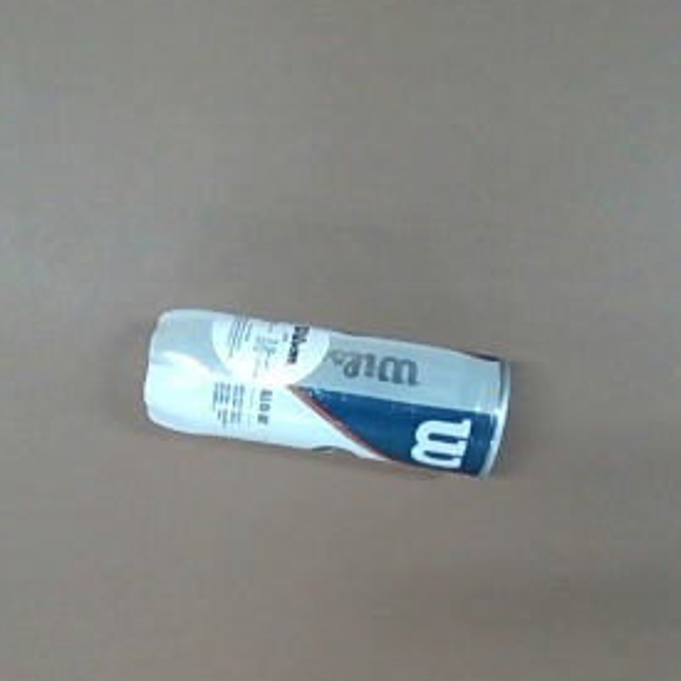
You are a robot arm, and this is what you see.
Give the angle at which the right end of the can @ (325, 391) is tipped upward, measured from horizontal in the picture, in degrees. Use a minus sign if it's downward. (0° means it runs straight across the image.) -9
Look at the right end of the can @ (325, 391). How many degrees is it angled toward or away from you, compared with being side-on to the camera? 0°
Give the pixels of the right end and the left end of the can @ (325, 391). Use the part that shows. (504, 420) and (148, 363)
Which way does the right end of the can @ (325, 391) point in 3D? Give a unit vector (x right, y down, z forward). [0.99, 0.16, 0.01]
